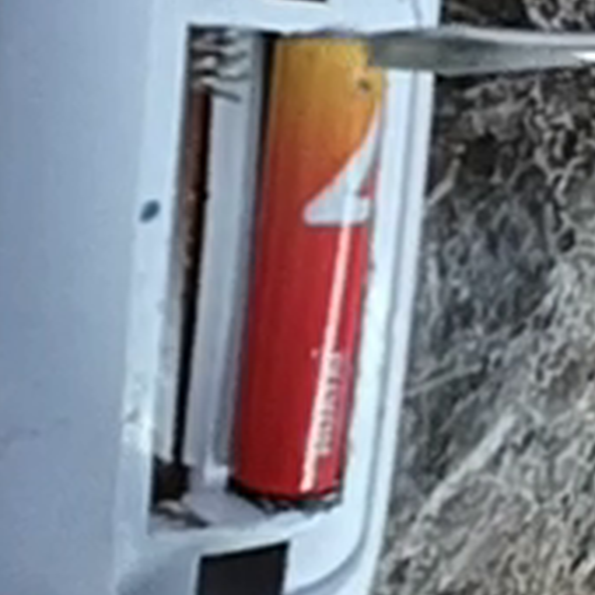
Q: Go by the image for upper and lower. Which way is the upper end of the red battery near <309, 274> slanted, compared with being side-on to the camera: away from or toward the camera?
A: toward
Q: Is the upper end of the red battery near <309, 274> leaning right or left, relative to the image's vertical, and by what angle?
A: right by 5 deg
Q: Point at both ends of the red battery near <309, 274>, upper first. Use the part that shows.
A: <326, 41> and <287, 506>
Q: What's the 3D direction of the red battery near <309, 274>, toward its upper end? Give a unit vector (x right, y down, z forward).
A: [0.08, -0.97, -0.23]
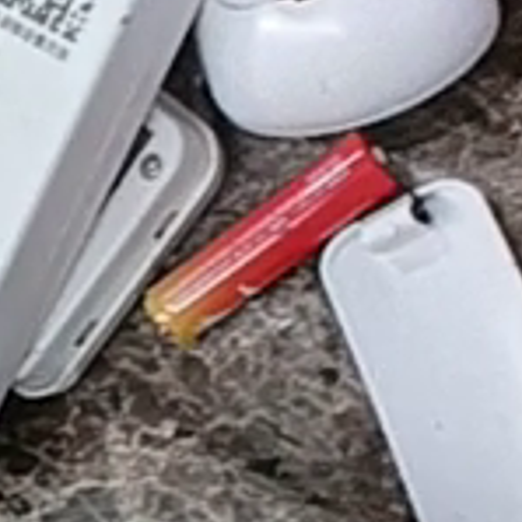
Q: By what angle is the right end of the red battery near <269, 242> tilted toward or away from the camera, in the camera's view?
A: toward by 11 deg
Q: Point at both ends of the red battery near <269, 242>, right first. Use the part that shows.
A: <381, 157> and <157, 326>
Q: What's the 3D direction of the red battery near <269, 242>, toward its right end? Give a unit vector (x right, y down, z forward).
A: [0.79, -0.58, -0.20]
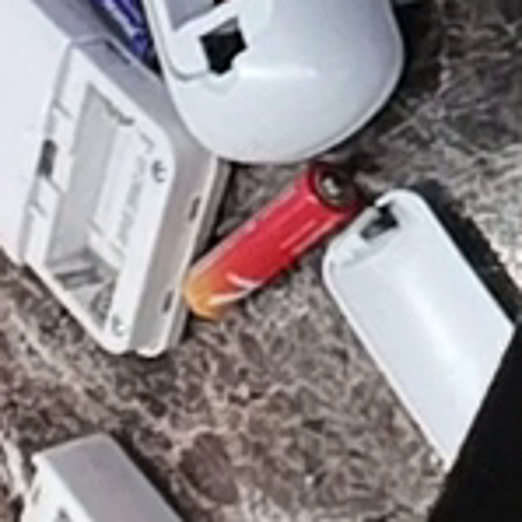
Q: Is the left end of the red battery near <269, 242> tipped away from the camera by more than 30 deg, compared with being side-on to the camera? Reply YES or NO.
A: YES
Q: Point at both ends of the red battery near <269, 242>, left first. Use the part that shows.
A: <186, 305> and <351, 180>
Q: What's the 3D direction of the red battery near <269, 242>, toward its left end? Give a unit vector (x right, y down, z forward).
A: [-0.57, 0.44, 0.70]
